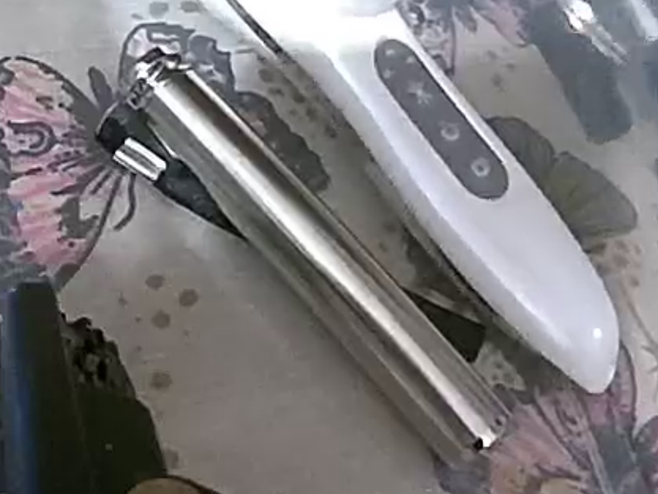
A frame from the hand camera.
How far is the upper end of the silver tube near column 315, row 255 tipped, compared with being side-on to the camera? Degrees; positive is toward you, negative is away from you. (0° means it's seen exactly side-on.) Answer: -4
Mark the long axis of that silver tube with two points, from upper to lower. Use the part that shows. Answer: column 140, row 61 and column 483, row 453
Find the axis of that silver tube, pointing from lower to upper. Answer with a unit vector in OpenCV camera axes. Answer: x=-0.67, y=-0.74, z=0.07
